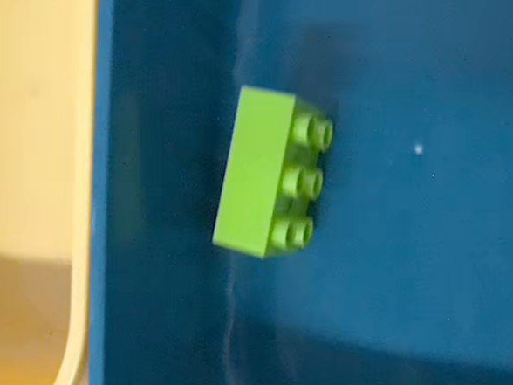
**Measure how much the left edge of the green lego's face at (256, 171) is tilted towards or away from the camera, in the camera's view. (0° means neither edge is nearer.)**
away by 21°

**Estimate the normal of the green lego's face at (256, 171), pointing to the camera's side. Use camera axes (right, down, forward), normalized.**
x=-0.36, y=-0.04, z=-0.93

